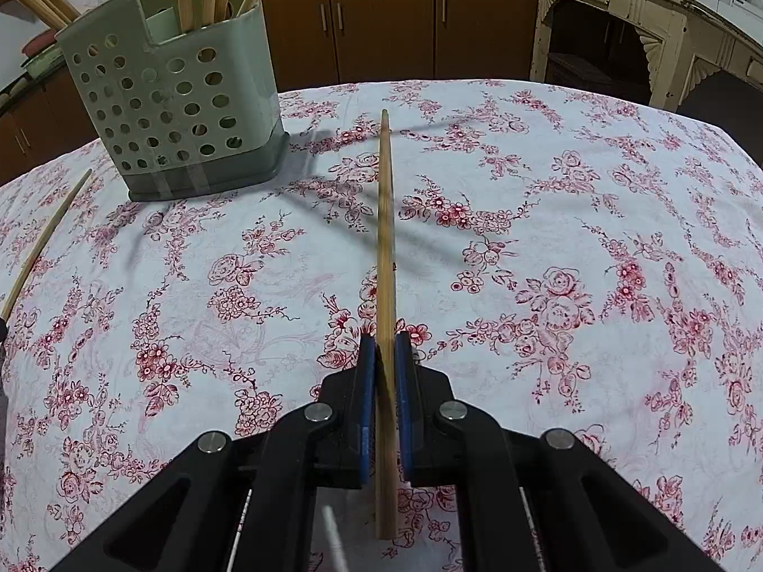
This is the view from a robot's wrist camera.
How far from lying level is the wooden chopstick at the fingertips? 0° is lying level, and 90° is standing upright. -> 0°
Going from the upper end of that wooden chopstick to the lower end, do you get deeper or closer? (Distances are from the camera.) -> closer
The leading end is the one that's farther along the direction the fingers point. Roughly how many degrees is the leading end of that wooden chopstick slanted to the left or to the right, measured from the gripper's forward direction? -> 0°
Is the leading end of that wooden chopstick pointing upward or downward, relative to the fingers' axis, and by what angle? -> upward by 35°
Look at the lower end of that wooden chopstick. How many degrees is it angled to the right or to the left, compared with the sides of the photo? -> 0°
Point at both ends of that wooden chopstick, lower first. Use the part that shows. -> x=387, y=539 and x=385, y=109
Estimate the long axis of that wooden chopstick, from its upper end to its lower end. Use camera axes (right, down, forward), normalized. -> x=-0.01, y=0.82, z=-0.58
